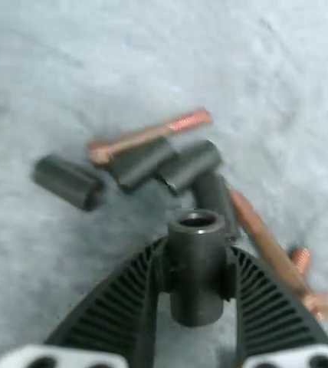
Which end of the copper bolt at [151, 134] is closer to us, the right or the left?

the left end

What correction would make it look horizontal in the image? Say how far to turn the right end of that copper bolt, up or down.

turn it down by 20°

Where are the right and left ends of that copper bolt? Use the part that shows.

[210, 113] and [89, 156]

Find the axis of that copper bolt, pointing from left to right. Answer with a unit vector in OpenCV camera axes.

[0.89, -0.38, 0.24]

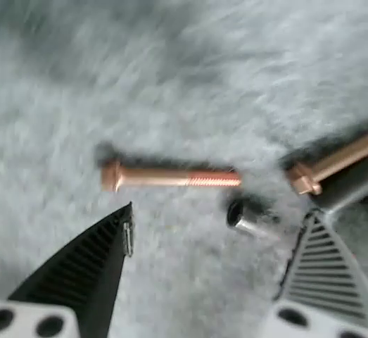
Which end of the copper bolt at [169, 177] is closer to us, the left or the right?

the left end

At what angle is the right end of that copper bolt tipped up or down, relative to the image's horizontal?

down by 2°

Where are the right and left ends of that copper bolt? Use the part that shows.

[241, 180] and [101, 175]

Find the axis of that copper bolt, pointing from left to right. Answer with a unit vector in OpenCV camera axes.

[0.98, 0.03, 0.18]

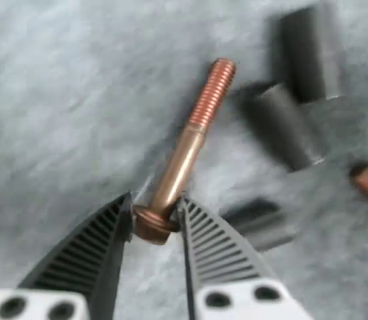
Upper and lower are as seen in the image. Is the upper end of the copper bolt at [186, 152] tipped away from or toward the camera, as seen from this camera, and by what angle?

away from the camera by 8°

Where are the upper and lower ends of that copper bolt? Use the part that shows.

[228, 59] and [146, 240]

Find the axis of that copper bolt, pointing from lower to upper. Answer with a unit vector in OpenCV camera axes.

[0.41, -0.91, 0.10]

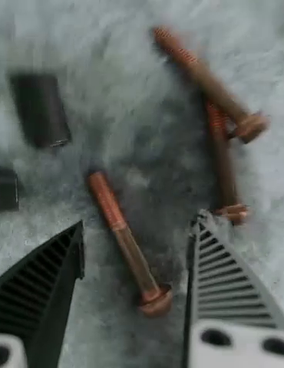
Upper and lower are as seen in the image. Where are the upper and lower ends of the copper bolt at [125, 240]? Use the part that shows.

[92, 172] and [161, 313]

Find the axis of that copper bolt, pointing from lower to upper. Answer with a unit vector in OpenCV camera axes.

[-0.45, -0.89, 0.09]

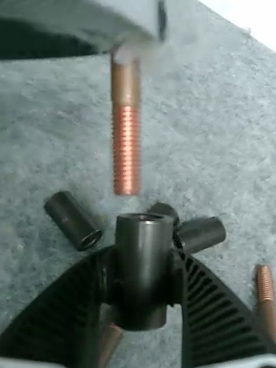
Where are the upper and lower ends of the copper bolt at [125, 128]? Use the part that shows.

[124, 55] and [127, 195]

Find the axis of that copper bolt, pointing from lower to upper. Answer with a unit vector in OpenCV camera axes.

[-0.02, -1.00, 0.01]

